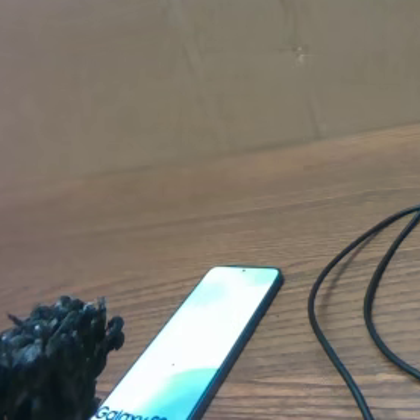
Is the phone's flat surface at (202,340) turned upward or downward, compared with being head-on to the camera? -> Up.
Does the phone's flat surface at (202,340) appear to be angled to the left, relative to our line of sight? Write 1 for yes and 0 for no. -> 1
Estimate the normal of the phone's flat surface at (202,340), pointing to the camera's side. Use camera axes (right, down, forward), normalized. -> x=-0.36, y=-0.82, z=-0.44
